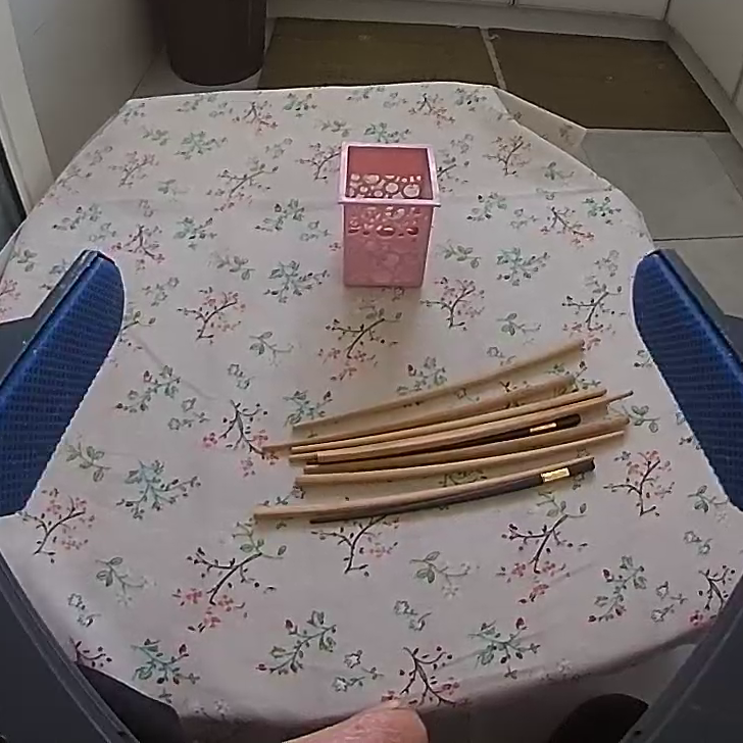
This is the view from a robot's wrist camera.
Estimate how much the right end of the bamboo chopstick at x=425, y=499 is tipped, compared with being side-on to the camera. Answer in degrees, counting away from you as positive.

11

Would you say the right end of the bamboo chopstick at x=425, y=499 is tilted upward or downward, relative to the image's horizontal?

up

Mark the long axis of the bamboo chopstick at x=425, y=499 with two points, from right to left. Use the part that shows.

x=593, y=463 and x=253, y=516

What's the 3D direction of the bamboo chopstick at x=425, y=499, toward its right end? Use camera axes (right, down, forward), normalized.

x=0.99, y=-0.10, z=0.13

